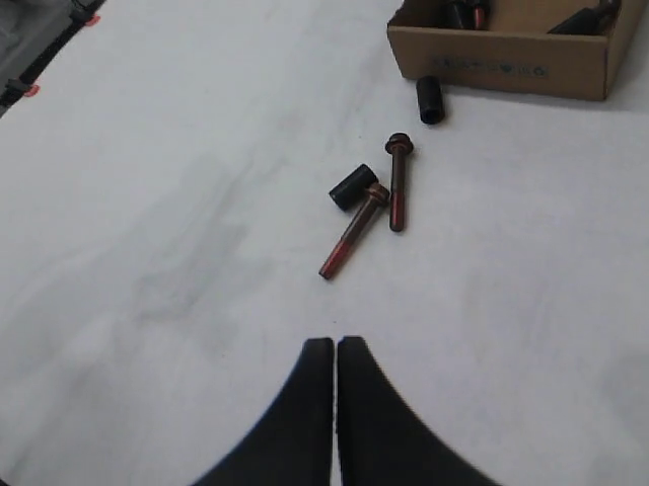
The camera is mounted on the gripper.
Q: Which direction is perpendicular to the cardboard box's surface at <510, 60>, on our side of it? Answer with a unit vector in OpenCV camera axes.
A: [-0.48, 0.83, -0.27]
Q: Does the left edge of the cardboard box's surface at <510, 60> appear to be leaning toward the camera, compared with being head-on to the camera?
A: nope
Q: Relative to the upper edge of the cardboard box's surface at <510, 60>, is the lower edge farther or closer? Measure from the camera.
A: farther
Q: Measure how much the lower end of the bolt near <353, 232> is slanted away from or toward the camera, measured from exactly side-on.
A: 8° toward
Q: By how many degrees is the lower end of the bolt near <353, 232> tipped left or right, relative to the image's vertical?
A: 32° left
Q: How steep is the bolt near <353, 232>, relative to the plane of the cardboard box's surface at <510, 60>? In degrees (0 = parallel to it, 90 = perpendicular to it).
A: 79°
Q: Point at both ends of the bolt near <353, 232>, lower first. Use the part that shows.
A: <324, 278> and <383, 186>
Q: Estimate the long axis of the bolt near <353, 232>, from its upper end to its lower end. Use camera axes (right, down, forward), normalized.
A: [-0.54, 0.84, -0.08]
